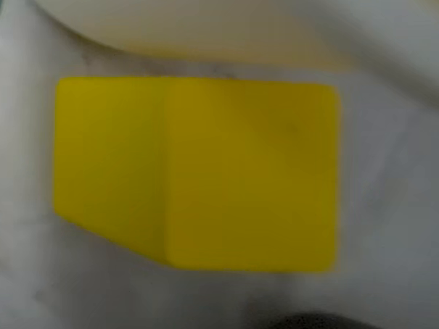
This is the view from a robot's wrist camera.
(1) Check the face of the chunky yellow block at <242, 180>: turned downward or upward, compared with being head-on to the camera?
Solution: down
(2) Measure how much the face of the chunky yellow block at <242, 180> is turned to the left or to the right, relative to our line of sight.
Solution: 43 degrees right
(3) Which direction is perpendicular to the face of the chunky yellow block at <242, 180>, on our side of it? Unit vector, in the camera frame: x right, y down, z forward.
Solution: (0.66, 0.12, -0.74)
